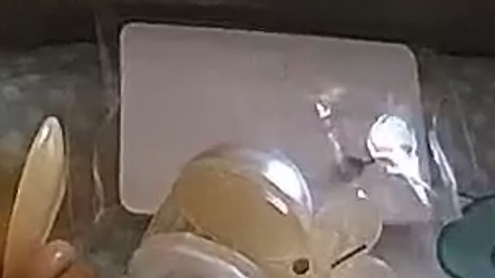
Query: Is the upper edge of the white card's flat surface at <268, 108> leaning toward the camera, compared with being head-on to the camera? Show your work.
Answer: Normal (right, down, forward): (0.23, -0.46, -0.86)
Result: No
